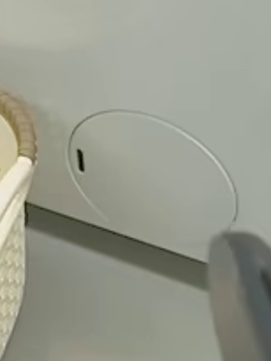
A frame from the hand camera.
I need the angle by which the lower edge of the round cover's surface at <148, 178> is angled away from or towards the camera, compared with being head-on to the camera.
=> Away from the camera by 44°.
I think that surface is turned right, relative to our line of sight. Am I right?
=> Nope.
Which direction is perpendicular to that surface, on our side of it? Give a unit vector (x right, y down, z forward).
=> x=-0.38, y=0.65, z=-0.66
